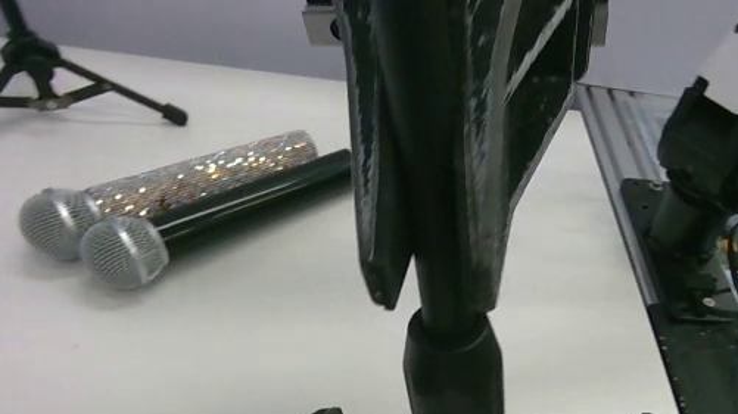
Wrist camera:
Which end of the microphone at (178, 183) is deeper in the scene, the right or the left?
The right end
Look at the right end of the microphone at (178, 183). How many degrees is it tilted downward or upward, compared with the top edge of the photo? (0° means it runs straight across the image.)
16 degrees upward
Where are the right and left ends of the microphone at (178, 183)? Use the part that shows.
(313, 143) and (19, 229)
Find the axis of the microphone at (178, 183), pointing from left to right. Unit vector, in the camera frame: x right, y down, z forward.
[0.79, -0.31, 0.53]
